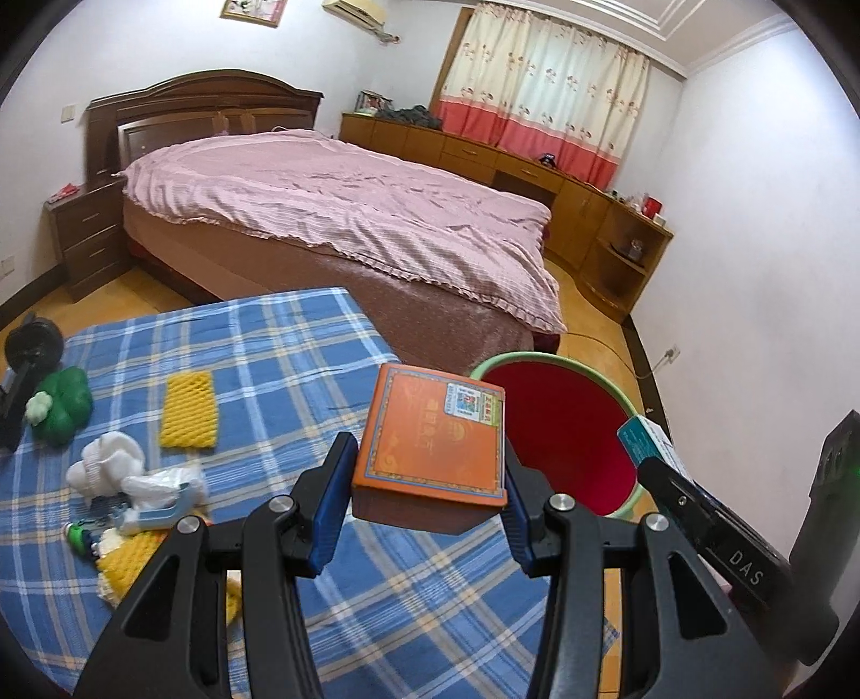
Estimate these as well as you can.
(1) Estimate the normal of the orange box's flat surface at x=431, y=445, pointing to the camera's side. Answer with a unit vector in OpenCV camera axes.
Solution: x=0.15, y=-0.61, z=-0.78
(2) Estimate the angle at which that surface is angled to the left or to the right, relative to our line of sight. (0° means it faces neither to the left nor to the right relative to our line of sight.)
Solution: 9° right
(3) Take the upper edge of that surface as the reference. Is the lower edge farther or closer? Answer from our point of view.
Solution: closer
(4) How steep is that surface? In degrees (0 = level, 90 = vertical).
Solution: 15°
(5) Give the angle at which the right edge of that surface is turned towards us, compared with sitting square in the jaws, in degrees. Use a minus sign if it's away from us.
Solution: -7
